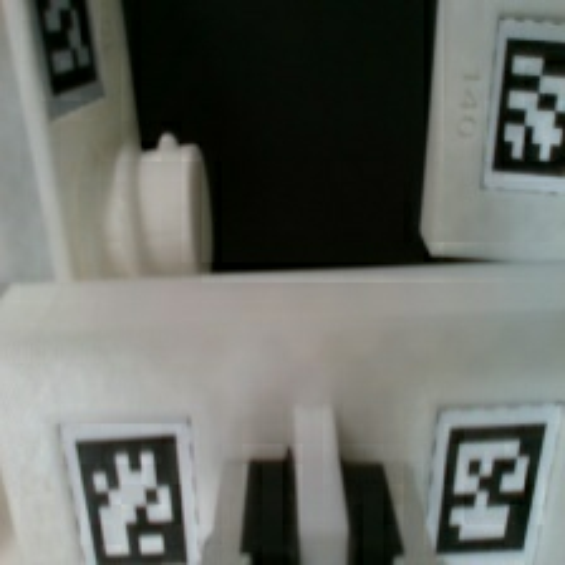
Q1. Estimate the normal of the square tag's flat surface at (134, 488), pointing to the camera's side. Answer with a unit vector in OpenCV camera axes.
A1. [0.03, 0.41, -0.91]

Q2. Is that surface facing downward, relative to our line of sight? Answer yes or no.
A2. yes

